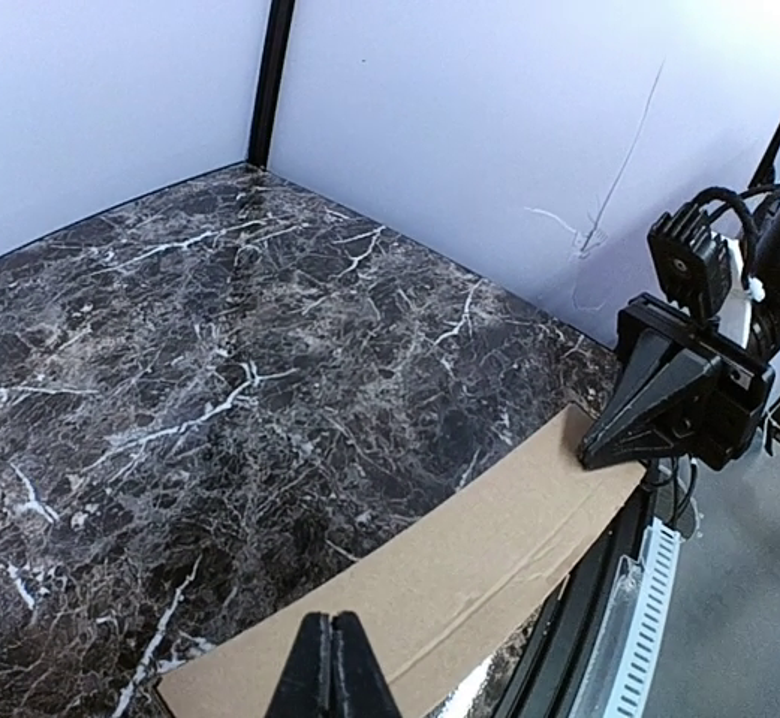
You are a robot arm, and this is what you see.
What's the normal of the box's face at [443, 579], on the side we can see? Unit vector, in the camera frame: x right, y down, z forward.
x=0.19, y=-0.77, z=-0.61

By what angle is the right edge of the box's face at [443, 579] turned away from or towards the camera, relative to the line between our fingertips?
8° away

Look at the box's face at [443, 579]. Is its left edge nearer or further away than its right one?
Nearer

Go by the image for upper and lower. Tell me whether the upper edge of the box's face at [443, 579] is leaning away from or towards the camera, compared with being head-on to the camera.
Away

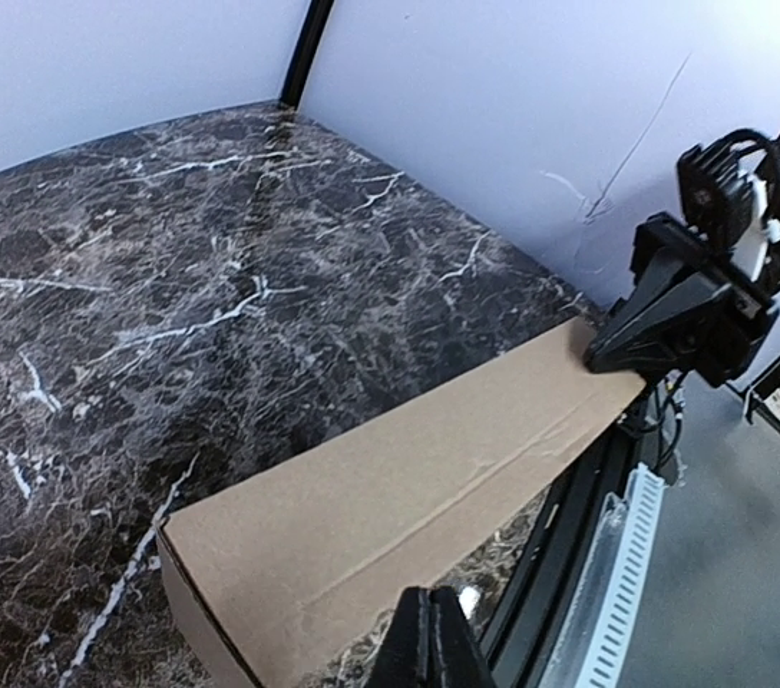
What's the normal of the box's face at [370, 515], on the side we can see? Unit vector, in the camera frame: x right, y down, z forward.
x=0.29, y=-0.70, z=-0.65

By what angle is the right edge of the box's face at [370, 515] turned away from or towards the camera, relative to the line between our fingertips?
21° away

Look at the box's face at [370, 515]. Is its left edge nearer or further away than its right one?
Nearer

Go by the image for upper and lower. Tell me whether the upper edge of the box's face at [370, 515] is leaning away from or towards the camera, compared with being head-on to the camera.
Away

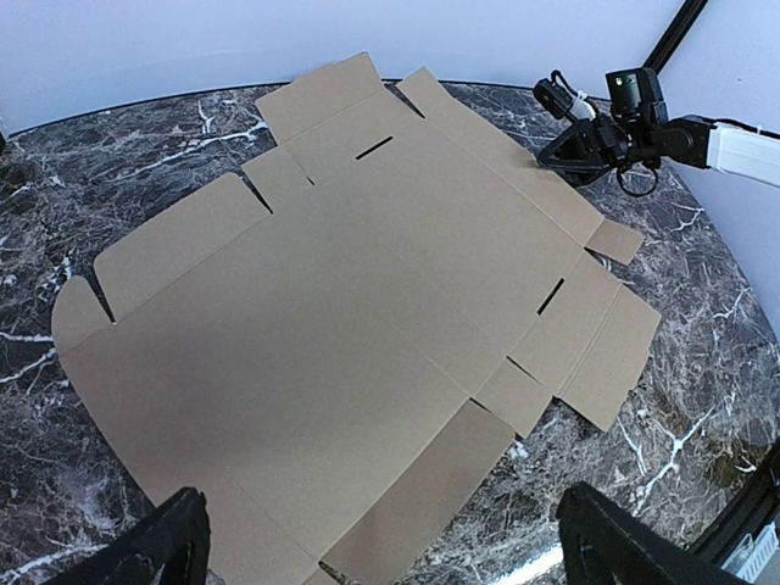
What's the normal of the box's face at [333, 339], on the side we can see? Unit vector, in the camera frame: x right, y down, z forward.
x=0.23, y=-0.49, z=-0.84

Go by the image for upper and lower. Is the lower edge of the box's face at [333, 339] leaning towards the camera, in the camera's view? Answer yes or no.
Yes

